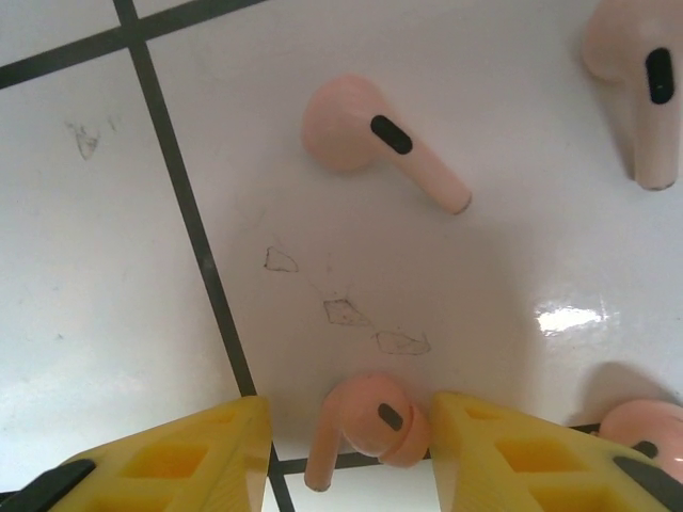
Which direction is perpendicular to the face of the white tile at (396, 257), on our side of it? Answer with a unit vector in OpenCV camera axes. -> (-0.13, 0.25, -0.96)
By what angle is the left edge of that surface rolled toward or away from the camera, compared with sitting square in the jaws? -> Away from the camera by 7°
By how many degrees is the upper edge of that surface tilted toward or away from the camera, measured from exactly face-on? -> Toward the camera by 14°
